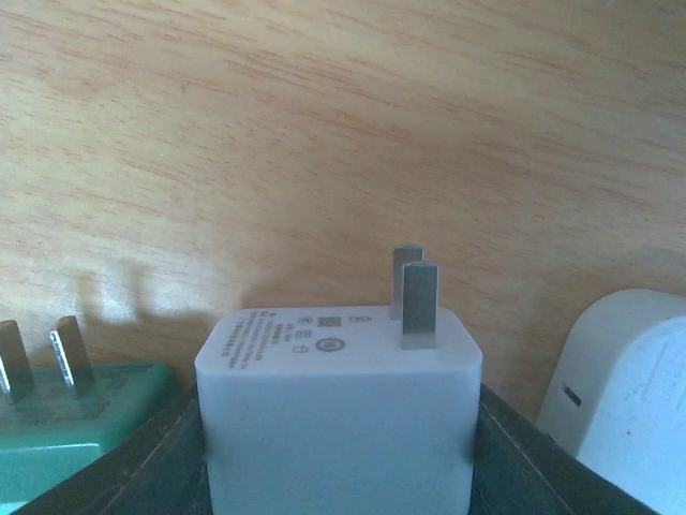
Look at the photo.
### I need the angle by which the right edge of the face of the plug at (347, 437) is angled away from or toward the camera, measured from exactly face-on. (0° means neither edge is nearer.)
2° away from the camera

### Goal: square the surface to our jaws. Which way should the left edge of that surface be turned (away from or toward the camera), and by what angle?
turn it 2° away from the camera

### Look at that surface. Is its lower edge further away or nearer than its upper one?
further away

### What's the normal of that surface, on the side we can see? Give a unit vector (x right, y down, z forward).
x=0.02, y=0.23, z=-0.97

